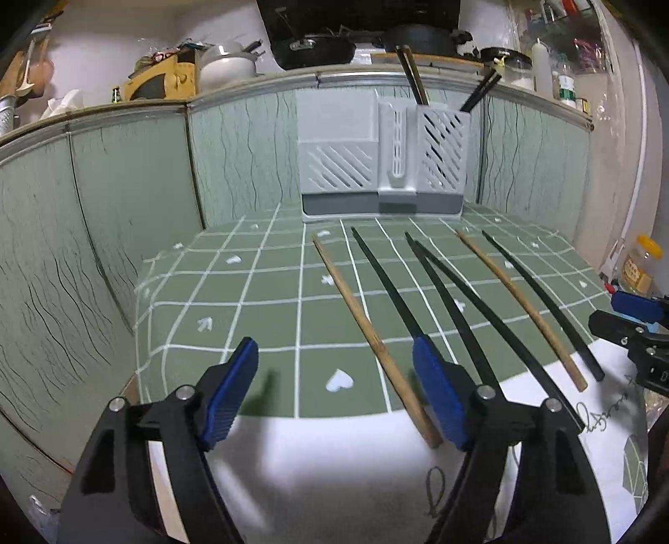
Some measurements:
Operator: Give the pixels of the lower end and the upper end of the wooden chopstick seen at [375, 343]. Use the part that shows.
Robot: [437, 446] and [313, 237]
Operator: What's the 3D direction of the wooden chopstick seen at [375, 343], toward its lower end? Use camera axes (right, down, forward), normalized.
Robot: x=0.30, y=0.51, z=-0.81
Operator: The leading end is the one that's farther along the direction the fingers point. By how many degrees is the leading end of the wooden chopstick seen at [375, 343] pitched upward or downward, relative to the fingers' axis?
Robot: 18 degrees up
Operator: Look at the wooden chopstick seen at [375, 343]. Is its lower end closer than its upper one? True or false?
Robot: True
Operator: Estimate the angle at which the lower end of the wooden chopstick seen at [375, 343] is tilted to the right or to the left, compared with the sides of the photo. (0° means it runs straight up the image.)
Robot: 31 degrees right
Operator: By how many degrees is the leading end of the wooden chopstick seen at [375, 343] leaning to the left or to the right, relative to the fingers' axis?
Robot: 18 degrees left
